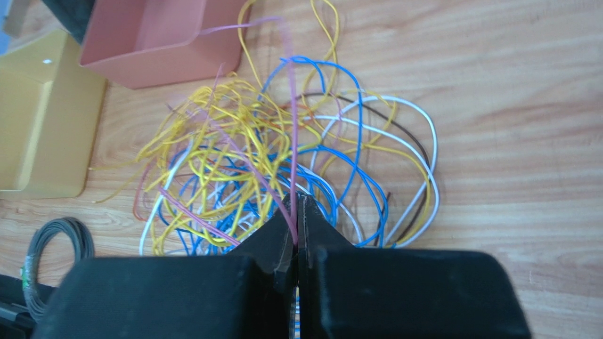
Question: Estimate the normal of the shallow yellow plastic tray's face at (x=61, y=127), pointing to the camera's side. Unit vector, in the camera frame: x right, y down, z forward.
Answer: [0.91, -0.06, -0.41]

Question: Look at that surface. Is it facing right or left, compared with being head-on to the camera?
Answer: Right

